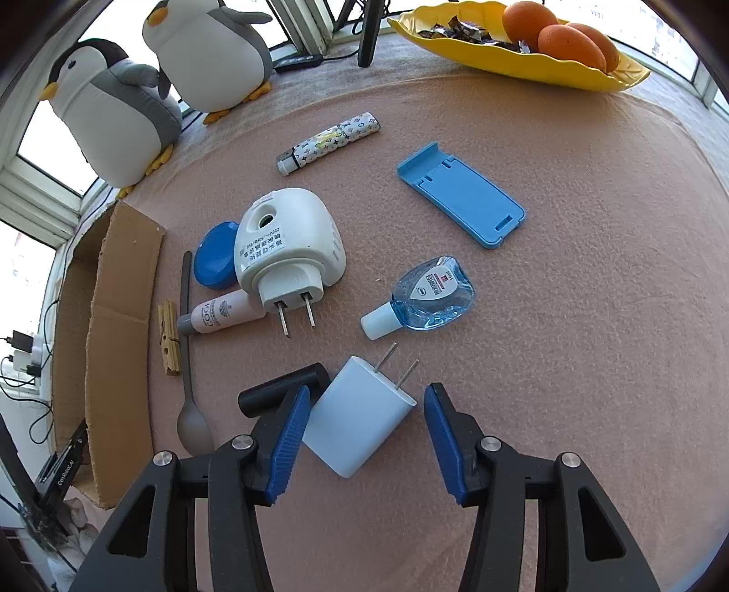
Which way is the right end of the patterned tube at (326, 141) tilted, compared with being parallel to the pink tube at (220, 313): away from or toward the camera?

Away

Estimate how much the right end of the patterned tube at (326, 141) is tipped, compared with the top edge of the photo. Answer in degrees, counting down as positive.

-27

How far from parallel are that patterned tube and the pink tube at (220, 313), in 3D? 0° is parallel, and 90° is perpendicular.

14°

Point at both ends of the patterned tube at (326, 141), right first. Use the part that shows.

(377, 118) and (278, 168)

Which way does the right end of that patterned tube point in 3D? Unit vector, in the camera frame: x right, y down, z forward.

(0.89, -0.44, -0.11)

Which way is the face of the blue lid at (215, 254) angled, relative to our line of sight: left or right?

Left

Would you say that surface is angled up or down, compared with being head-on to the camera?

Up

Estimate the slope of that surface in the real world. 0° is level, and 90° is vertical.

2°

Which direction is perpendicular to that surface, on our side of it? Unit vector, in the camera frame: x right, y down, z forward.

(-0.23, -0.28, -0.93)

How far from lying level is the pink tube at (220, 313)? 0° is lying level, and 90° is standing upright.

3°

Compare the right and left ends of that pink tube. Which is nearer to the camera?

Right

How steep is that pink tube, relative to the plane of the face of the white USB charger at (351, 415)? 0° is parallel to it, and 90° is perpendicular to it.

4°

